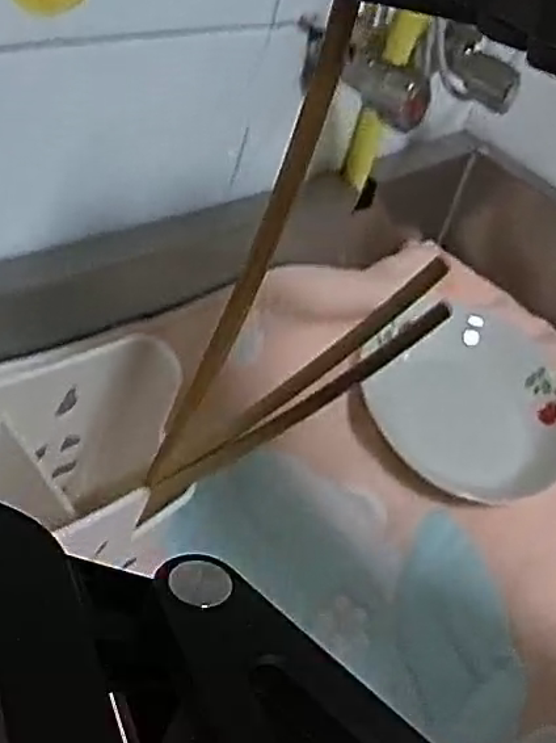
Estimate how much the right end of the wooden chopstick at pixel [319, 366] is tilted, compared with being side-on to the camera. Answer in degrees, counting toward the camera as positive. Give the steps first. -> Ends: right [446, 259]; left [184, 462]
Axis, left to right (right, down, forward): x=0.76, y=-0.53, z=-0.38
Result: 20
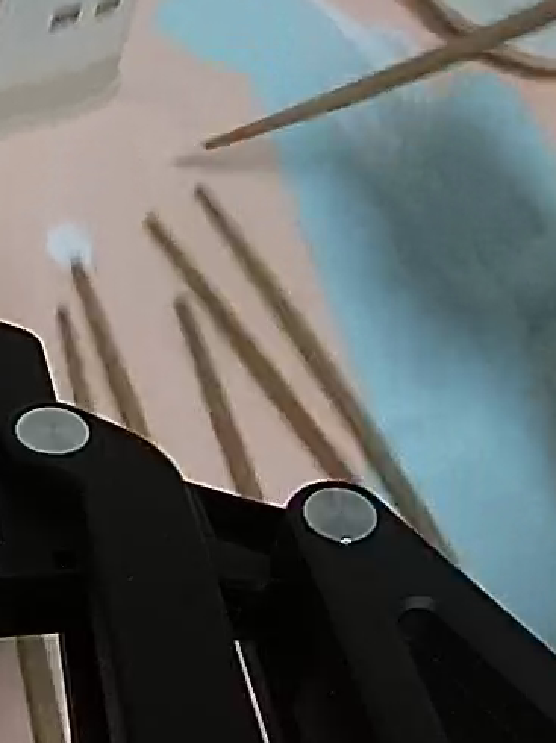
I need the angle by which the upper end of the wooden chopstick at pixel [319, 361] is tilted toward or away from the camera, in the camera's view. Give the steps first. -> Ends: upper [198, 184]; lower [432, 538]
Axis, lower to upper (right, down, forward): x=-0.53, y=-0.80, z=0.30
Result: Away by 17 deg
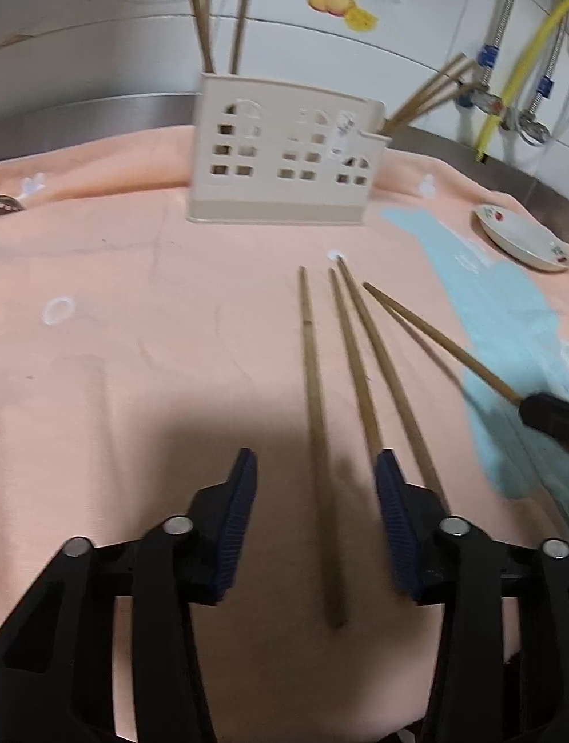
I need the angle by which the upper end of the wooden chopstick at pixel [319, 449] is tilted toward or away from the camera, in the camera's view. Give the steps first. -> Ends: upper [302, 267]; lower [337, 628]
Axis, lower to upper (right, down, forward): x=-0.02, y=-0.75, z=0.66
Result: Away by 38 deg
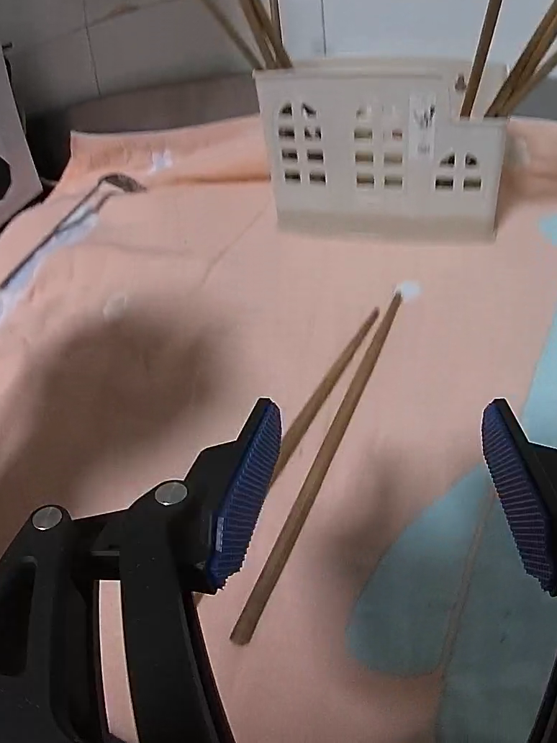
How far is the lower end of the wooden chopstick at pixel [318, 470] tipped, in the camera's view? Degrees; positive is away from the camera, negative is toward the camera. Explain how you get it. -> Ends: lower [236, 644]; upper [399, 292]
Axis, upper to lower (right, down, forward): x=-0.45, y=0.73, z=-0.52
Result: -28
